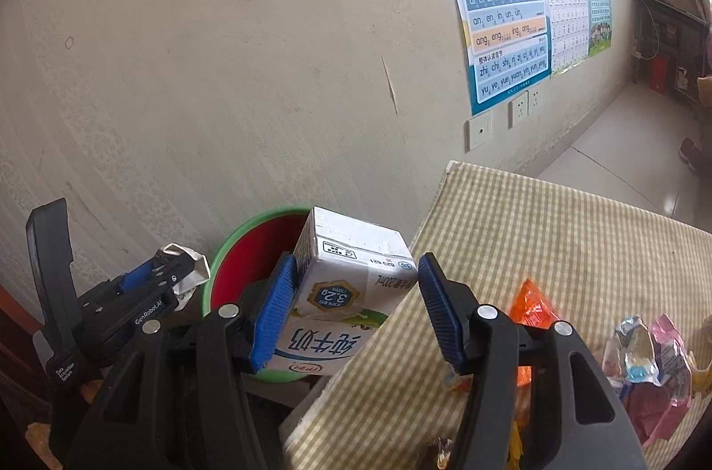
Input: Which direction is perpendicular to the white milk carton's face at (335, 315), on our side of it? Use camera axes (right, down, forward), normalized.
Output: x=0.17, y=0.61, z=-0.77
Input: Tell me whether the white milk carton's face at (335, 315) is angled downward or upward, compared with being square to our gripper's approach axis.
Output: down
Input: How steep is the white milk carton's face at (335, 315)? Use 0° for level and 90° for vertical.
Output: 79 degrees
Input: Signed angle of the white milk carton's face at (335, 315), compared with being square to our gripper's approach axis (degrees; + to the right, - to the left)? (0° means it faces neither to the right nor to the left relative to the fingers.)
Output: 10
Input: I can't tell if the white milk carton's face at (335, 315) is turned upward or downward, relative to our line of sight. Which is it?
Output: down
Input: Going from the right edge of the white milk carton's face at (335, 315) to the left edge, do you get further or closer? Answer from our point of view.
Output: closer
